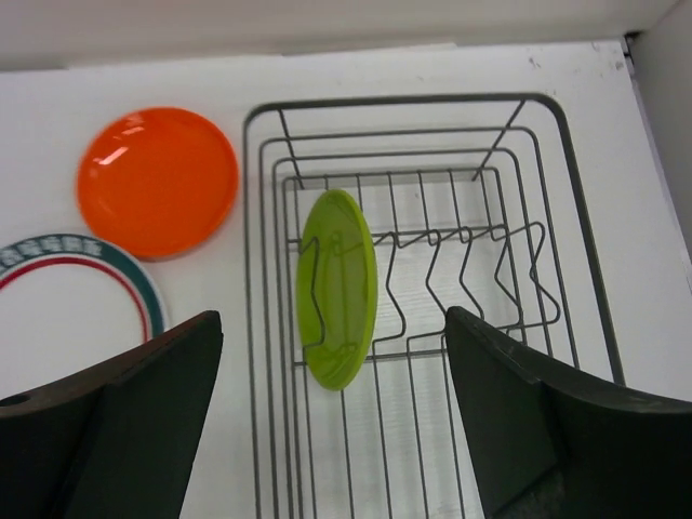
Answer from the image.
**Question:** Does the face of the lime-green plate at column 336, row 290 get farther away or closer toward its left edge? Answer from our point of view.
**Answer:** Farther away

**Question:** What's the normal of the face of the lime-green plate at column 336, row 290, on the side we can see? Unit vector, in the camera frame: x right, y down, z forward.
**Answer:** x=-0.89, y=-0.02, z=-0.45

